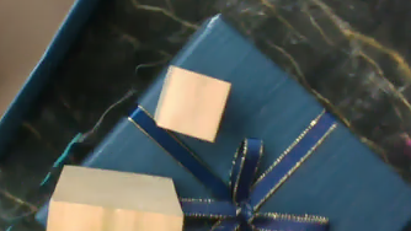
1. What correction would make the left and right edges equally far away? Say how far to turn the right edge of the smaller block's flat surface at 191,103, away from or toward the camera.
Turn it 6 deg toward the camera
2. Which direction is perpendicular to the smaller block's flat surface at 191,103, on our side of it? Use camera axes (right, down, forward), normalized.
(0.13, 0.02, -0.99)
